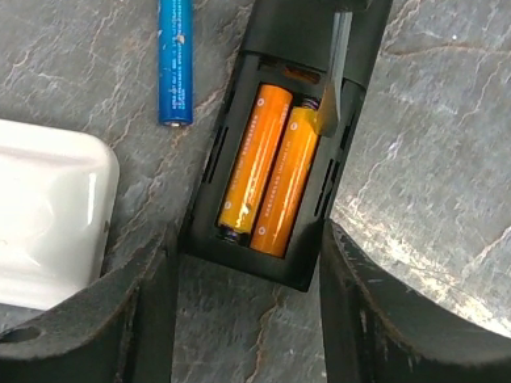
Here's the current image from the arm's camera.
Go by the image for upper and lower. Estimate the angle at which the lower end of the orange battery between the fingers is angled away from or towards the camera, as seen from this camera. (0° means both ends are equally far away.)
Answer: Towards by 7°.
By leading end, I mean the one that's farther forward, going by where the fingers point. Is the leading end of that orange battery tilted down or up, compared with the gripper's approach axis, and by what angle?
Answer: Up by 34°.
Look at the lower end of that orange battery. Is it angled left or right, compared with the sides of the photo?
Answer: Left.
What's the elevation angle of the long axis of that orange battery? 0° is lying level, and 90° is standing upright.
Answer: 1°.
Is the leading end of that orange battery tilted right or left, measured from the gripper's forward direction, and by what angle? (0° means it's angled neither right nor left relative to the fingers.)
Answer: Right by 21°.
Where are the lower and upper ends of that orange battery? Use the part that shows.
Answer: column 229, row 239 and column 278, row 87
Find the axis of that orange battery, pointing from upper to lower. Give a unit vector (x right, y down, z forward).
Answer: x=-0.30, y=0.95, z=-0.07
